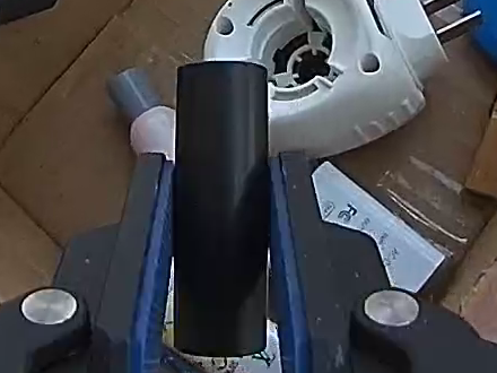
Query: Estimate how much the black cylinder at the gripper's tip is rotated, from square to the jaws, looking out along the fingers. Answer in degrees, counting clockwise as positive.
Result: 2
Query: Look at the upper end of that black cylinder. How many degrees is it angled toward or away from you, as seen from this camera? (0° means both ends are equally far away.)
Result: 0 deg
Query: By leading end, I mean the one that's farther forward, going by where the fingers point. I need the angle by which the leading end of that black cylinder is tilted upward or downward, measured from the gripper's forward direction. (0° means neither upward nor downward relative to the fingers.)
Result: Up by 58 deg
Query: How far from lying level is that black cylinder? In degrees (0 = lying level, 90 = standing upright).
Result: 13 deg
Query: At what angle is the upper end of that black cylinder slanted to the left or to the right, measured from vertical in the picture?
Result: Right by 2 deg
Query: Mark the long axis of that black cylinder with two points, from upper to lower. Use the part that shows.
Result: (227, 61) and (217, 356)
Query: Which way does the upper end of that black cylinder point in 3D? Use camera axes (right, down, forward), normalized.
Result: (0.02, -1.00, 0.03)
